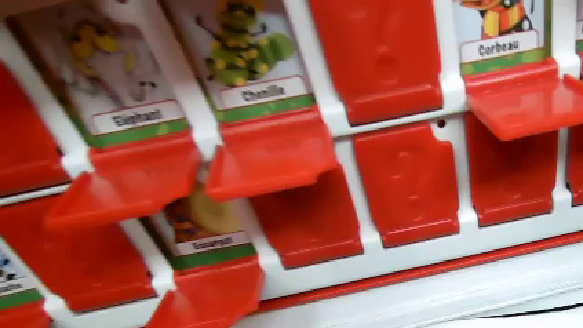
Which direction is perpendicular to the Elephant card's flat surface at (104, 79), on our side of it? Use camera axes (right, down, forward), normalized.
[-0.01, 0.44, -0.90]
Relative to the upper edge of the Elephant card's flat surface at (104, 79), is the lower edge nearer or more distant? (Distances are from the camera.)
more distant
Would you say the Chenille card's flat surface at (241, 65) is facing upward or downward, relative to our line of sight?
down
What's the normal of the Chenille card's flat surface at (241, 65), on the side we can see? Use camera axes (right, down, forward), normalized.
[-0.05, 0.42, -0.91]
